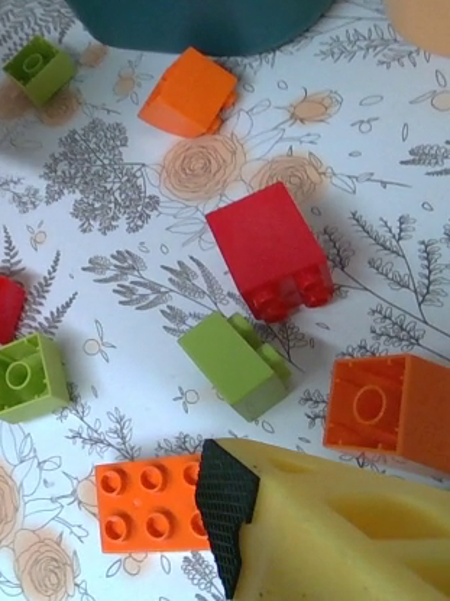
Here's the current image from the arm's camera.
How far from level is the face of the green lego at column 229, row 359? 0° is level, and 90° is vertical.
2 degrees
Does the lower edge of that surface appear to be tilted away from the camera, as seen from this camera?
no
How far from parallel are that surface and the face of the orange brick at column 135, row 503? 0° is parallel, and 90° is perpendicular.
2 degrees
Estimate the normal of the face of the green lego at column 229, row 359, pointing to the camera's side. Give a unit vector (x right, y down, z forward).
x=-0.25, y=-0.33, z=-0.91
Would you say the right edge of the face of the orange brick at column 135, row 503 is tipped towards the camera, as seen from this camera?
yes
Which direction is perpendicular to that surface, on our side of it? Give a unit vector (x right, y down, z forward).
x=-0.22, y=-0.36, z=-0.91
